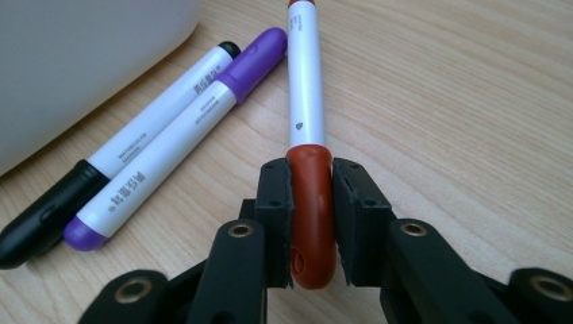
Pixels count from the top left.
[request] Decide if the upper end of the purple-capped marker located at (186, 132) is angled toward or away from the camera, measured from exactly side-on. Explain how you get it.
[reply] Ends: upper (285, 33); lower (72, 247)
Axis, lower to upper (right, down, forward): x=0.59, y=-0.74, z=0.33
Result: away from the camera
